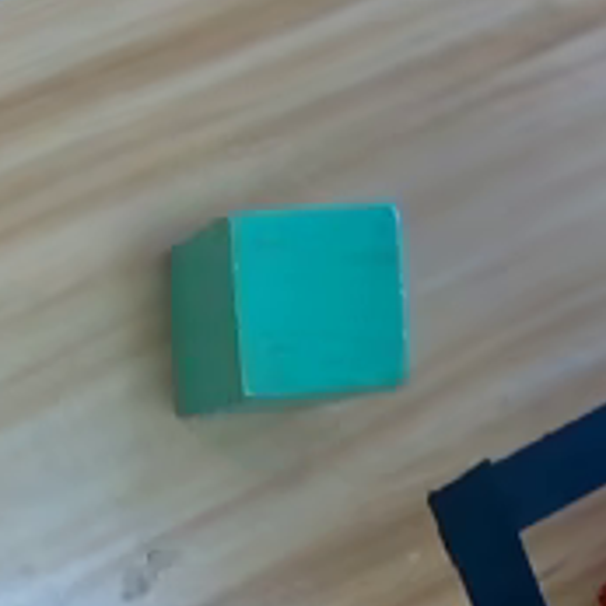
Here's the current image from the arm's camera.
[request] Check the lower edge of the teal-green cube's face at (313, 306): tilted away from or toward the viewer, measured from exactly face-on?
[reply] toward the viewer
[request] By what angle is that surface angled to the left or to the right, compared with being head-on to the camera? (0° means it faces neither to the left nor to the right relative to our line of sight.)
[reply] 25 degrees to the right
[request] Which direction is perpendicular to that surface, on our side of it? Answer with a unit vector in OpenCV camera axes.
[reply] x=0.42, y=-0.16, z=-0.89
